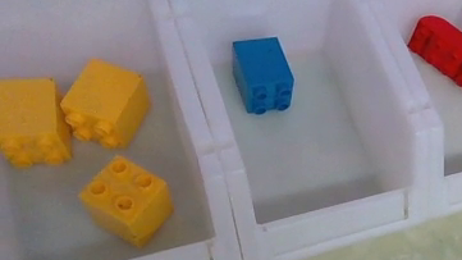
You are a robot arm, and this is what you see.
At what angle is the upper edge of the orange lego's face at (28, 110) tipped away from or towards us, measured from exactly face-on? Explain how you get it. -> Normal (right, down, forward): (0.00, -0.52, -0.85)
Result: away from us by 34°
